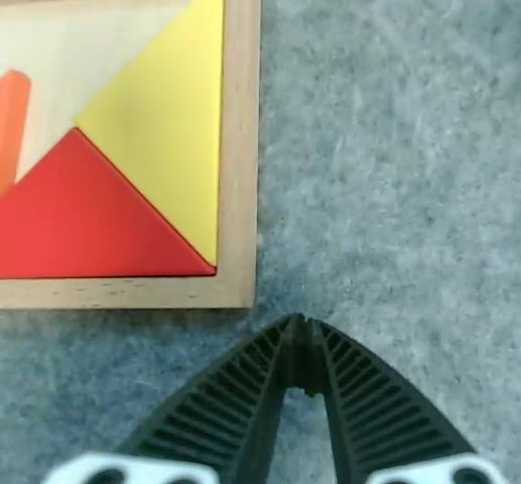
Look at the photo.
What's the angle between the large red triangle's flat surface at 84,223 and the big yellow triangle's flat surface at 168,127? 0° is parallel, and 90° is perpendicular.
2°.
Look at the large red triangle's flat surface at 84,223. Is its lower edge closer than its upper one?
Yes.
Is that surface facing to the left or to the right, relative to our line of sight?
To the left.
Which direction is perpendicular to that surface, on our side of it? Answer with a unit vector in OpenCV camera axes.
[-0.26, -0.14, -0.96]
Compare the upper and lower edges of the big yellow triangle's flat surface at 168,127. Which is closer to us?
The lower edge.
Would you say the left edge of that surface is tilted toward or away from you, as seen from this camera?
Away from me.
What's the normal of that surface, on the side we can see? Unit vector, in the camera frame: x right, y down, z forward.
[-0.23, -0.16, -0.96]
